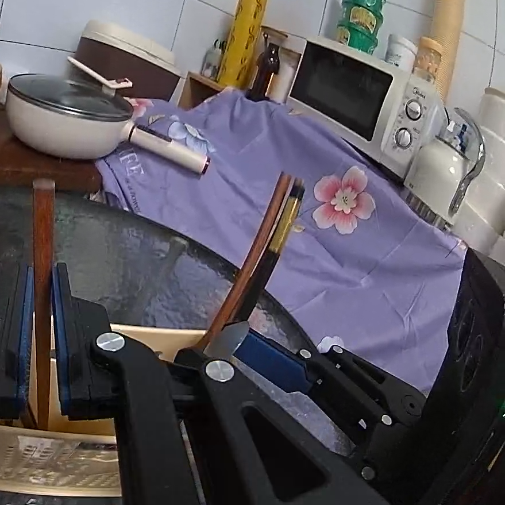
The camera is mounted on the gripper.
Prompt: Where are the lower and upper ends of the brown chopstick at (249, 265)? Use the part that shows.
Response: (203, 352) and (286, 173)

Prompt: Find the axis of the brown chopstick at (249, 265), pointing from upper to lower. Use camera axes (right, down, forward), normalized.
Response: x=-0.42, y=0.91, z=-0.08

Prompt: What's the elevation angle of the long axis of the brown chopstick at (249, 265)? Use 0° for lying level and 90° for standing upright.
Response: 59°

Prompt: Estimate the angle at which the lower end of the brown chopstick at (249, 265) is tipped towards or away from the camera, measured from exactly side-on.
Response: Towards by 3°

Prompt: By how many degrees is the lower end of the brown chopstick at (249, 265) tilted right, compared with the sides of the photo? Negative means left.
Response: -25

